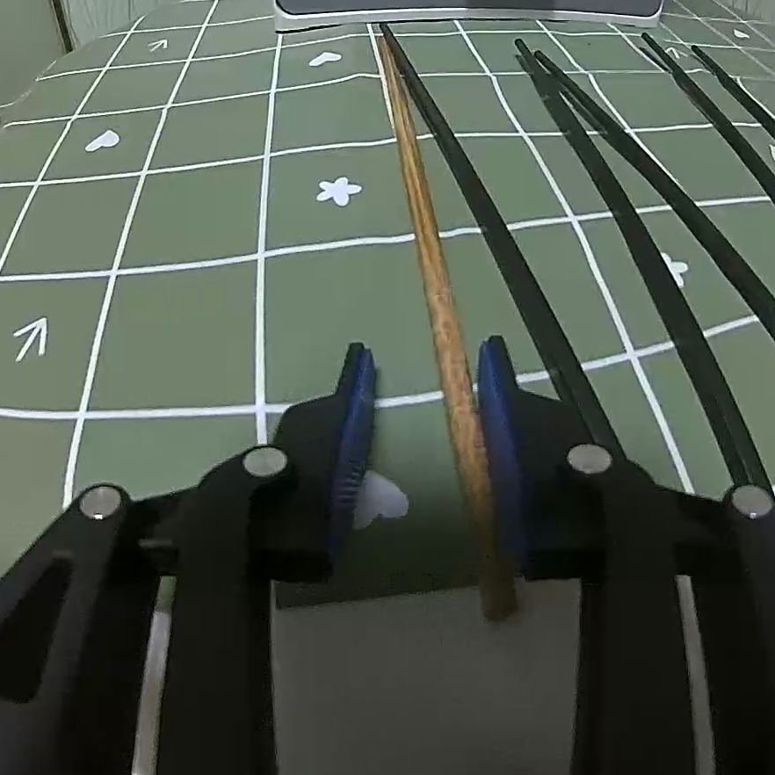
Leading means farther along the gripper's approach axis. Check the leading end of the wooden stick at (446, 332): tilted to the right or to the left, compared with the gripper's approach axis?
To the left
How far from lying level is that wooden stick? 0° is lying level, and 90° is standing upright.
1°
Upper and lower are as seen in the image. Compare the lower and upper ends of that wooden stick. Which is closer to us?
The lower end
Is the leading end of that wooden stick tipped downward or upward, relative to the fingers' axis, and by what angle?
30° upward
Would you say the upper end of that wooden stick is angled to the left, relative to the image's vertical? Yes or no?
Yes
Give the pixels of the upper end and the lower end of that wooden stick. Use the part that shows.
(386, 42) and (504, 618)
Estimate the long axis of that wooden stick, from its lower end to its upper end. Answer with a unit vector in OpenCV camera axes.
[-0.10, -0.87, 0.47]
